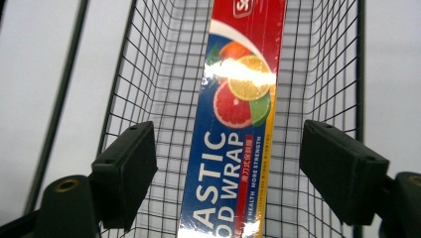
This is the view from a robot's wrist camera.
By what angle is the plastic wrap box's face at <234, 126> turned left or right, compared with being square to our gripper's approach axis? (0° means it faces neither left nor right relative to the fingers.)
left by 11°

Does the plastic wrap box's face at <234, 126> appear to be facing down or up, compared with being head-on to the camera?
up

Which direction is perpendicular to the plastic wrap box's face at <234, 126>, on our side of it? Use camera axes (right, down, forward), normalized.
[-0.17, -0.17, -0.97]

